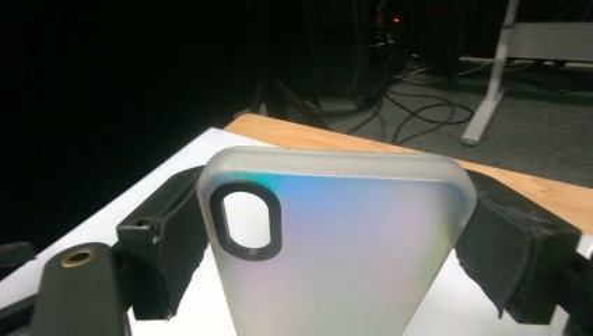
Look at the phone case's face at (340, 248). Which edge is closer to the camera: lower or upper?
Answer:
upper
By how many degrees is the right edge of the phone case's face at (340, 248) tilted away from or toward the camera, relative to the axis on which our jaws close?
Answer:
3° toward
